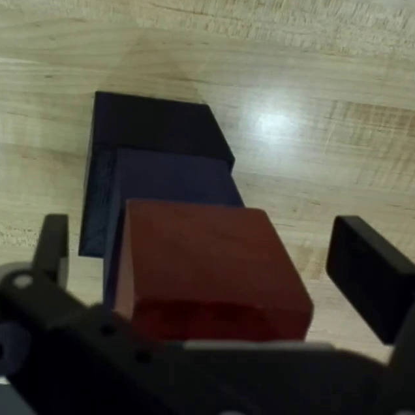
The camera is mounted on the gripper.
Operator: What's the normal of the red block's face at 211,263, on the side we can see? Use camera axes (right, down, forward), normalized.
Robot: (0.19, -0.83, -0.53)
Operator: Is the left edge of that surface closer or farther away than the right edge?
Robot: closer
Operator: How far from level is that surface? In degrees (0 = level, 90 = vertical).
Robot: 90 degrees
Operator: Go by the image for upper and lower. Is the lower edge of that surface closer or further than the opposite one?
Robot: closer
